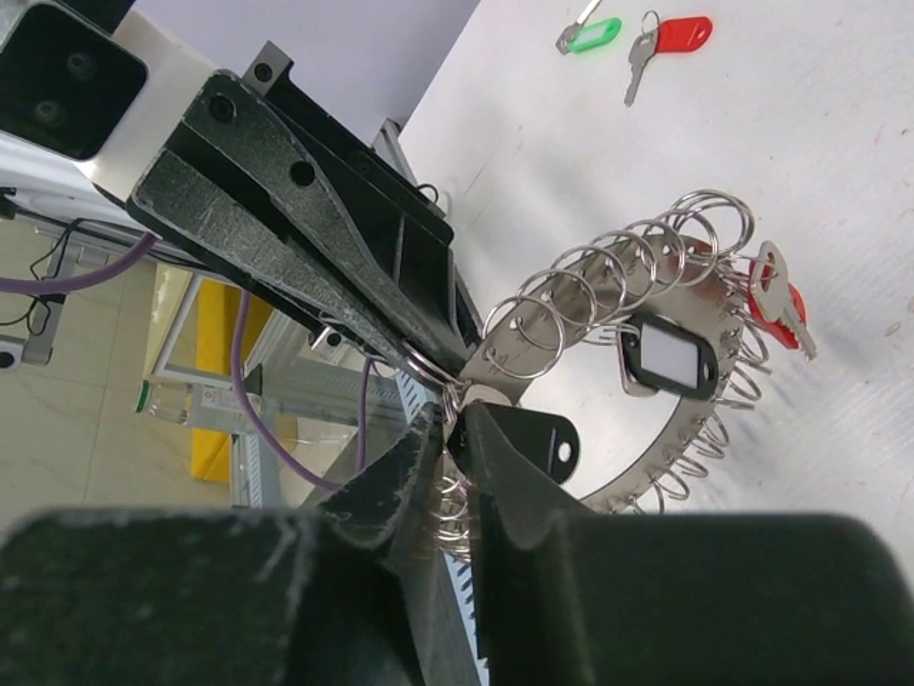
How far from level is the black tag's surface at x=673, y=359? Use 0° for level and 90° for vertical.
82°.
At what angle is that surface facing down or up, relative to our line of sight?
5° down.
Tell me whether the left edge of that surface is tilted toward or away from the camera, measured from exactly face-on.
Toward the camera.
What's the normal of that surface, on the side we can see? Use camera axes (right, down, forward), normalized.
x=0.45, y=0.04, z=-0.89
